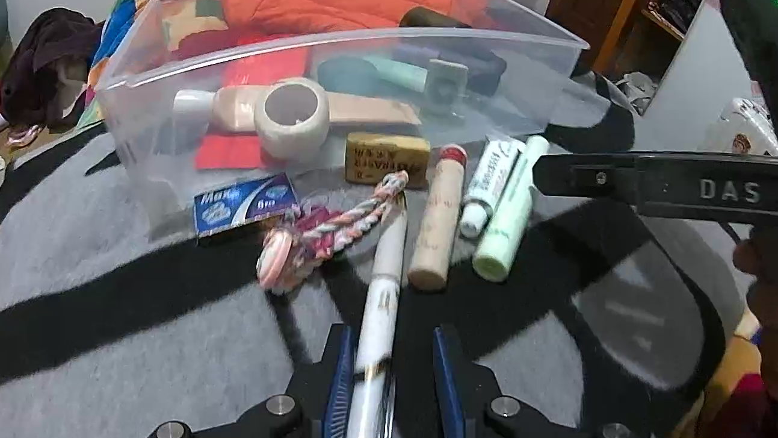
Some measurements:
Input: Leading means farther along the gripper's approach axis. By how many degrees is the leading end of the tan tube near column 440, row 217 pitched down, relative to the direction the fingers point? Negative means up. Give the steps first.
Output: Ends: upper column 454, row 144; lower column 425, row 290
Axis, lower to upper (right, down, forward): x=0.23, y=-0.69, z=0.68
Fingers: x=0.00, y=-0.20, z=0.98
Result: -34
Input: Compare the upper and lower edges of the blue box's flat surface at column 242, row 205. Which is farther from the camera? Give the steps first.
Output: Normal (right, down, forward): x=0.11, y=-0.67, z=-0.73
Result: upper
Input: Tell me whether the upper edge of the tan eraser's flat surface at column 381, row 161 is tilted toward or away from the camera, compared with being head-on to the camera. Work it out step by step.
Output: Normal (right, down, forward): x=-0.06, y=0.62, z=-0.78
Result: toward
